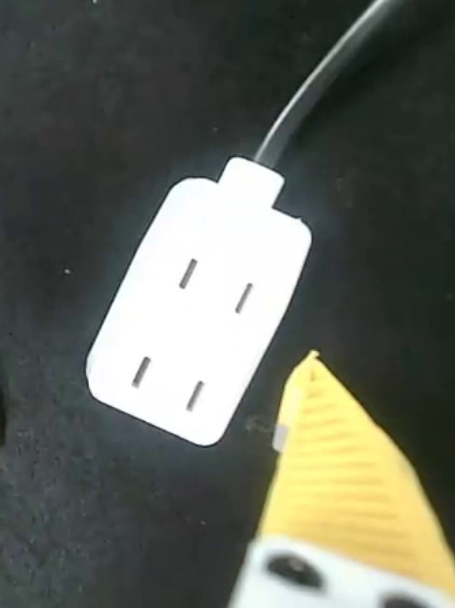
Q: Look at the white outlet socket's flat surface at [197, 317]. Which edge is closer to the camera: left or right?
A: left
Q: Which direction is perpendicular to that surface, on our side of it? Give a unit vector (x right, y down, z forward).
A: [0.23, 0.11, -0.97]
